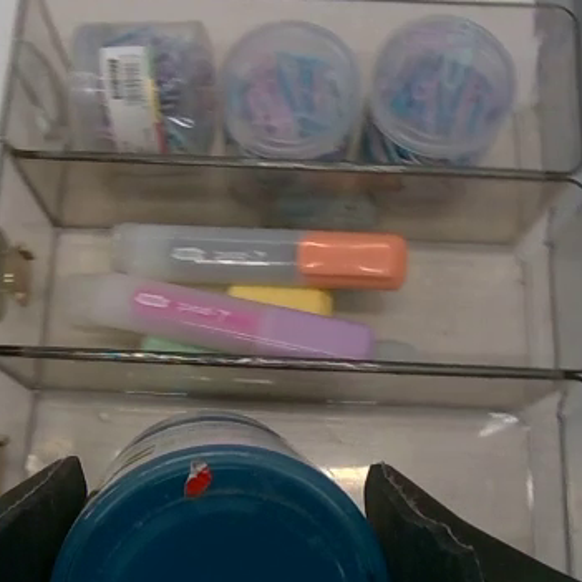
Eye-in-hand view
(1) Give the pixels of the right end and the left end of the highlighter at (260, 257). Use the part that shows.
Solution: (406, 265) and (113, 250)
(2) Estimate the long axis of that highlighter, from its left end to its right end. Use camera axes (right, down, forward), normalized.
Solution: (1.00, 0.06, -0.07)
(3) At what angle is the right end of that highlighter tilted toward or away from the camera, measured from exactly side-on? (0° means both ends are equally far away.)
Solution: Toward the camera by 7 degrees
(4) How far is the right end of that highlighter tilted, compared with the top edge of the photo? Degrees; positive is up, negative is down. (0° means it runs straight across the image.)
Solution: -3
